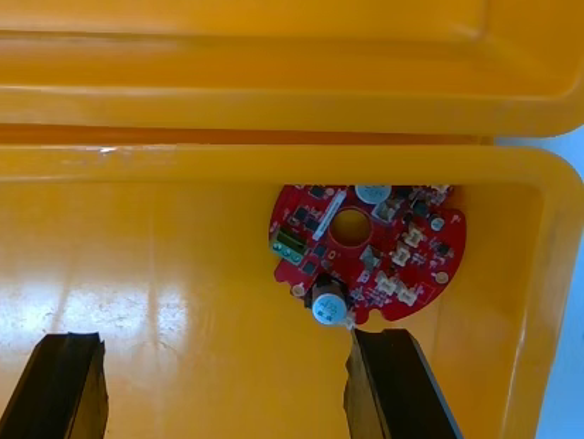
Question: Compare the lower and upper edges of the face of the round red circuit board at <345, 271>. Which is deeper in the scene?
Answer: the lower edge

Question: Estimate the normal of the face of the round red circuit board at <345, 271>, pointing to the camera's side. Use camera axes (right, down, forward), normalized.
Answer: [-0.06, 0.39, -0.92]

